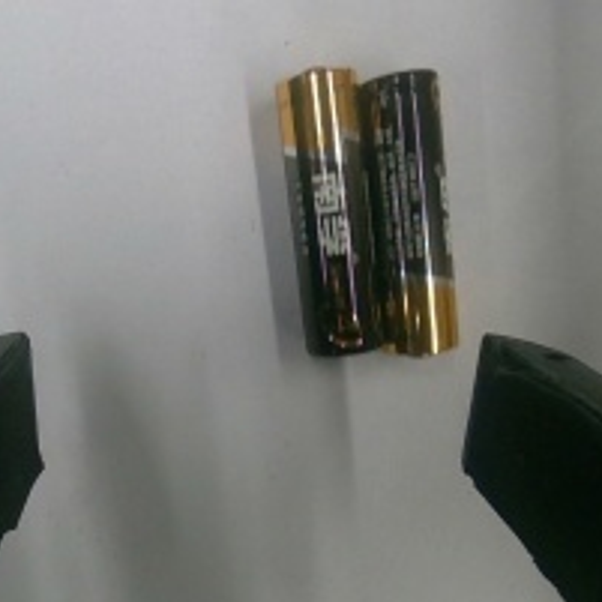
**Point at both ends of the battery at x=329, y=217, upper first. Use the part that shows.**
x=318, y=69 and x=339, y=355

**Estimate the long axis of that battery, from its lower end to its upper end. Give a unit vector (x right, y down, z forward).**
(-0.09, -0.99, -0.06)

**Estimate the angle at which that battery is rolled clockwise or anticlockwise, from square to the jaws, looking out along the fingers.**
Anticlockwise by 6°

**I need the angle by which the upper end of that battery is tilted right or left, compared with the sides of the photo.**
Left by 4°

